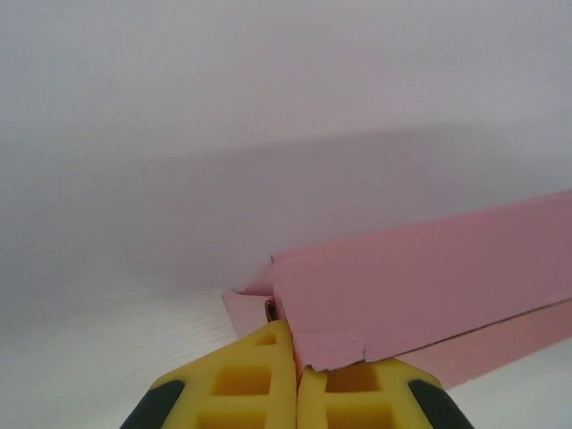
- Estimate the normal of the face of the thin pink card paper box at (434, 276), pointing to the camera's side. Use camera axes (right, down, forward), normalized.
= x=0.13, y=-0.66, z=-0.74
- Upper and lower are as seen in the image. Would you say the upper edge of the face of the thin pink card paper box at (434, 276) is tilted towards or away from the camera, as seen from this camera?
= away
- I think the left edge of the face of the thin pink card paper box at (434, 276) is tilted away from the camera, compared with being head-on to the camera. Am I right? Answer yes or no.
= no
